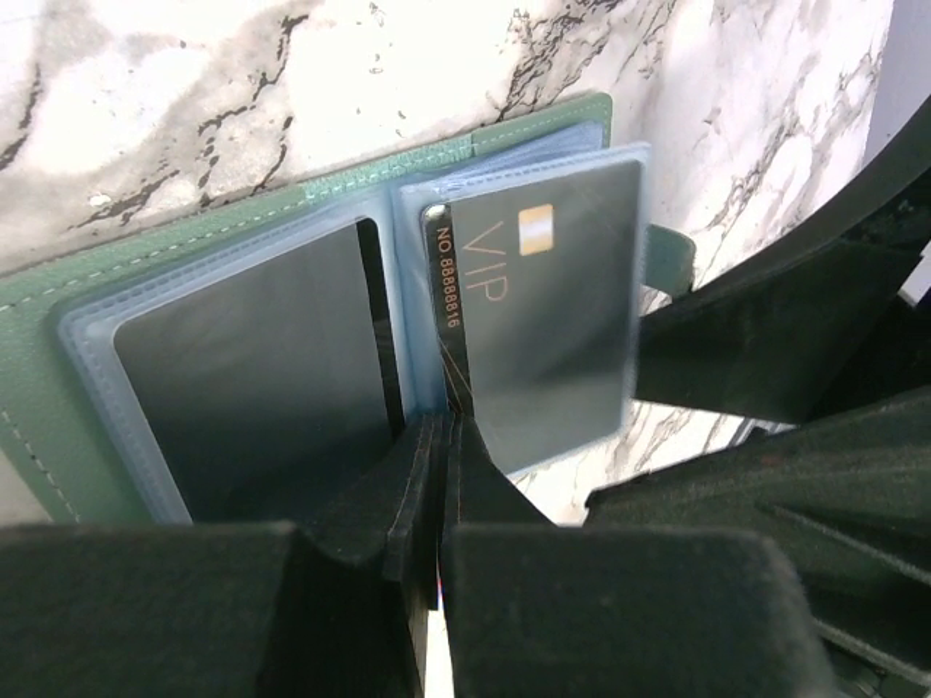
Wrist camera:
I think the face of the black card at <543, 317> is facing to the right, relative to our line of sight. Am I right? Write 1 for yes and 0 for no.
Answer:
1
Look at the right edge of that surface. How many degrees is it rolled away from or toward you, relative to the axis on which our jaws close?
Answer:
away from me by 22 degrees
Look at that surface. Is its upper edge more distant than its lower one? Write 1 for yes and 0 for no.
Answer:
0
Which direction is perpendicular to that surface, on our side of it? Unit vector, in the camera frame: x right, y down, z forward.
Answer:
(0.37, 0.48, -0.79)
